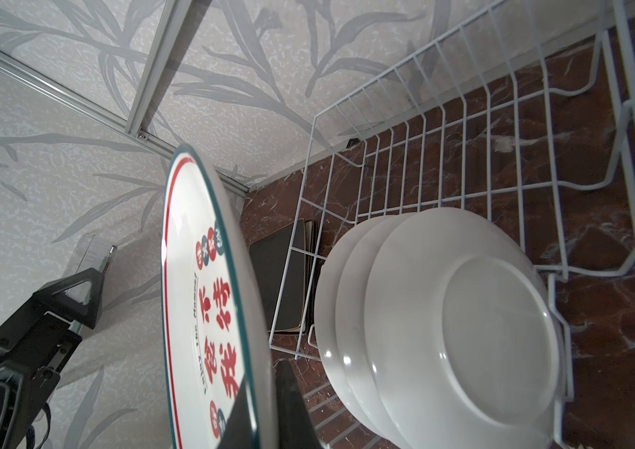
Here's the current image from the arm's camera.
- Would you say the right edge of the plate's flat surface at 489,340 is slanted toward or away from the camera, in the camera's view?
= away
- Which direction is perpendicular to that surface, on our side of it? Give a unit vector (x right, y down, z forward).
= [0.40, -0.24, -0.88]
